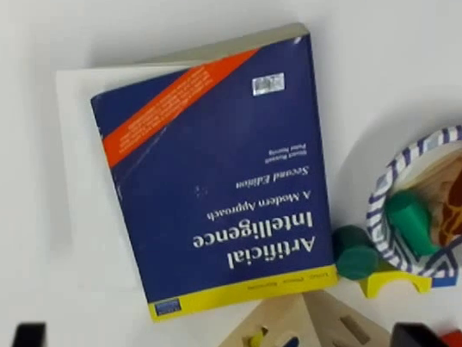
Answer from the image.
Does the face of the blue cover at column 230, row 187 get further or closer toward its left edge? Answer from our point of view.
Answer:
closer
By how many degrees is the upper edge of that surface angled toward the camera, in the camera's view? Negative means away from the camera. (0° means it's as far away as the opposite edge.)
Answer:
25
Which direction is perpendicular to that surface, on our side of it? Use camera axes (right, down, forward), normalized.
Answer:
x=0.18, y=0.39, z=-0.90
